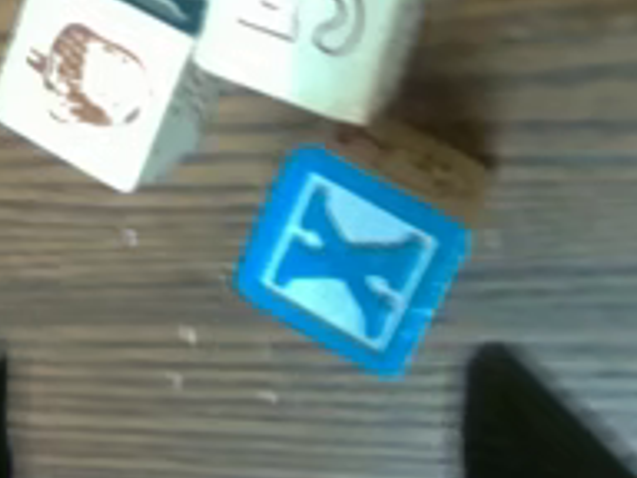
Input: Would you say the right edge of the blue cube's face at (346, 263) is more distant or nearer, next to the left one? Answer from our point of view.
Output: Nearer.
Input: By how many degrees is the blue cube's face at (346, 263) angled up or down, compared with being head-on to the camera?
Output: 20° down.
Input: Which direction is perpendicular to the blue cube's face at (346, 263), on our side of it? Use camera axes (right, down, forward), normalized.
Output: [-0.30, 0.31, -0.90]
